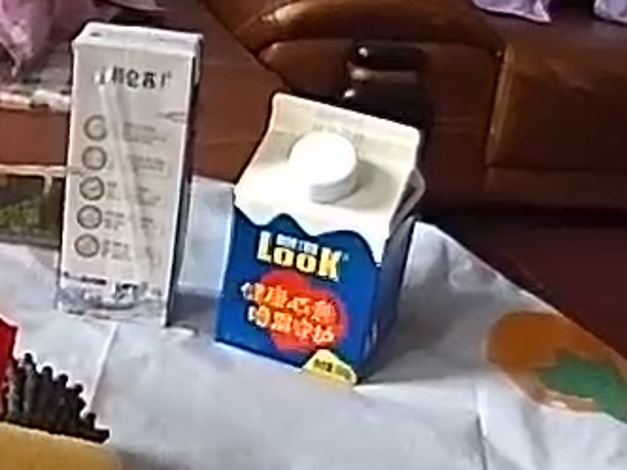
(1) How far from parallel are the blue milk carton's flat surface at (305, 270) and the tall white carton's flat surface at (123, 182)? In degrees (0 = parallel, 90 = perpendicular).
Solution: 17 deg
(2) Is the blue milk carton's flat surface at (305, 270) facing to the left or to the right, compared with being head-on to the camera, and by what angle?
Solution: 18 deg left
